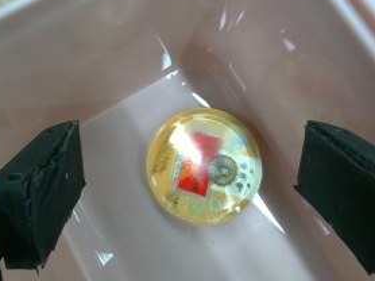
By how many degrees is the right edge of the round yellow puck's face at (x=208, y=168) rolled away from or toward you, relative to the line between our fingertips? toward by 2°
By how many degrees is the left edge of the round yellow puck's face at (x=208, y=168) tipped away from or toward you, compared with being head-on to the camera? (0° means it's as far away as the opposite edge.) toward by 6°
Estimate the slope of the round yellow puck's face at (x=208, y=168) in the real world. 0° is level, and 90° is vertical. 2°
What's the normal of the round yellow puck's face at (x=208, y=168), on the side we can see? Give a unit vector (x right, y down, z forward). [0.04, -0.06, -1.00]
